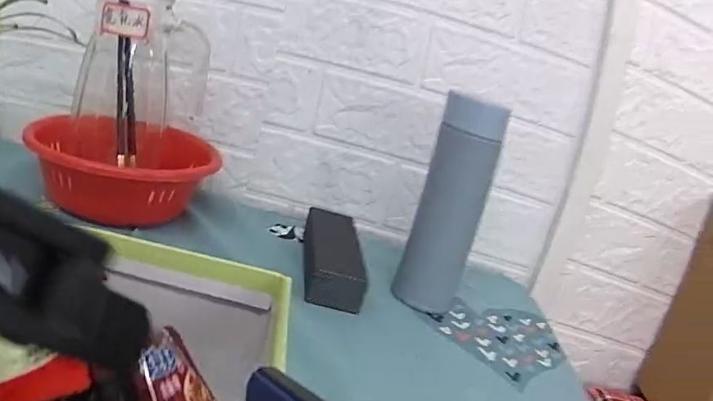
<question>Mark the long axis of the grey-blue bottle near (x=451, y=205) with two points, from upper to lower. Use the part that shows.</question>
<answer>(x=478, y=98) and (x=418, y=309)</answer>
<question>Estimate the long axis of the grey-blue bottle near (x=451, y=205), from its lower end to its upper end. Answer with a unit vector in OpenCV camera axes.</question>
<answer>[0.25, -0.93, -0.25]</answer>
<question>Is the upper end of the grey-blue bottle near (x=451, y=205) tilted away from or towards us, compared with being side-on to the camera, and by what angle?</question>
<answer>towards by 13°</answer>
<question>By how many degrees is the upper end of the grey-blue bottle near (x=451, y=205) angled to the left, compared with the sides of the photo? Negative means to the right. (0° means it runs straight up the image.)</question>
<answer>-16</answer>
